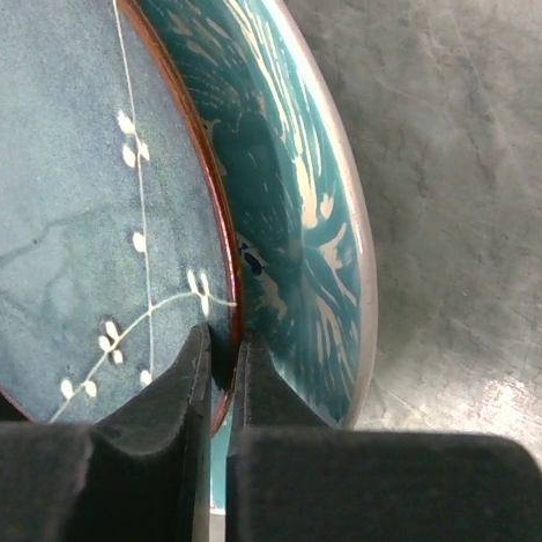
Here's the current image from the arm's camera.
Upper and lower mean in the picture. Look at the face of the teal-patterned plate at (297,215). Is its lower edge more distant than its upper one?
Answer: Yep.
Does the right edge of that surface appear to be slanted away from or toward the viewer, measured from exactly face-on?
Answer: Toward the viewer.
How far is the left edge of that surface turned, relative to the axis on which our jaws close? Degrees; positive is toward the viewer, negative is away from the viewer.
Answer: -42
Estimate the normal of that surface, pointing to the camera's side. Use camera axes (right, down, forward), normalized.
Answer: [-0.64, 0.30, -0.71]
